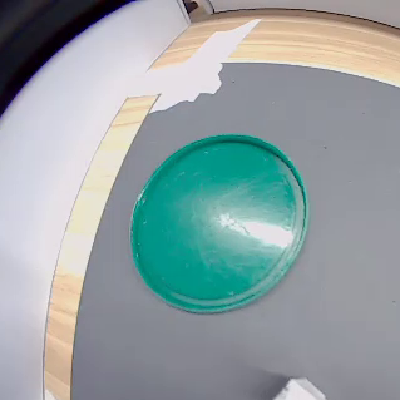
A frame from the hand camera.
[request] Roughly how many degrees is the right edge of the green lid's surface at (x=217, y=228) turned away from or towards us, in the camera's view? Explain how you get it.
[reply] Normal (right, down, forward): (-0.32, -0.33, -0.89)
Result: Towards us by 17 degrees
